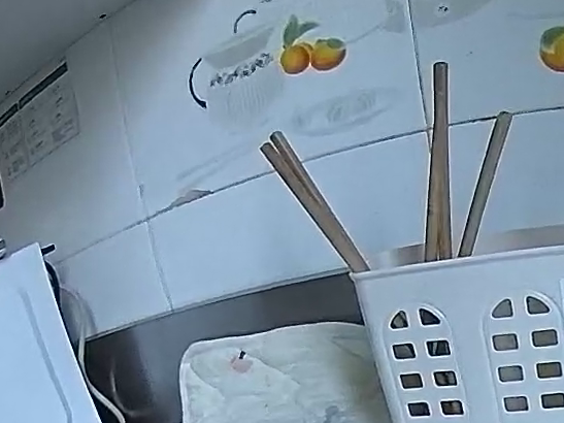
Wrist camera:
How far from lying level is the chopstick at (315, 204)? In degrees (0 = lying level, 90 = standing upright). 67°.
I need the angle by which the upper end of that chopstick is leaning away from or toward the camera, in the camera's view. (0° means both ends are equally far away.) Away by 4°.
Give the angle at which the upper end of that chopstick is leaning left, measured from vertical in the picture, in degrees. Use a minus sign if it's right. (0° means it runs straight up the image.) 36
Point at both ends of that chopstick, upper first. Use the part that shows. (267, 137) and (363, 272)
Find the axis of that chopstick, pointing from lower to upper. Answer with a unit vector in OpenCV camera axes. (-0.59, -0.80, 0.09)
